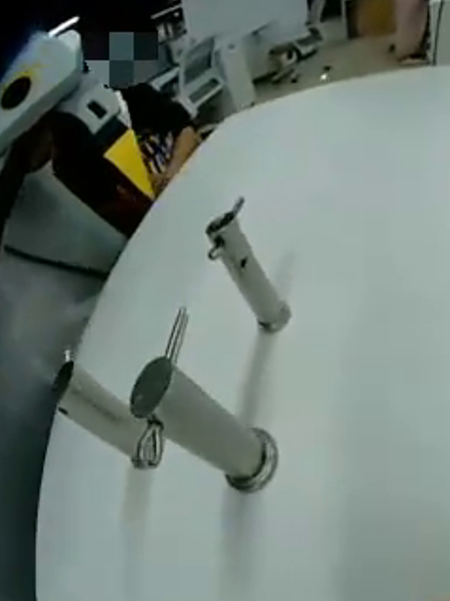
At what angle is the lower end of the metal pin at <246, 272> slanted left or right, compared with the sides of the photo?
Right by 31 degrees
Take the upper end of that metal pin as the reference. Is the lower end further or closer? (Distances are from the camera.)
Further
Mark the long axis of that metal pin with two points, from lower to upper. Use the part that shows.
<281, 327> and <214, 216>
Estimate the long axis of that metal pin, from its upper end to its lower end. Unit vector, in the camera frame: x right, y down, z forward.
(0.51, 0.63, 0.59)
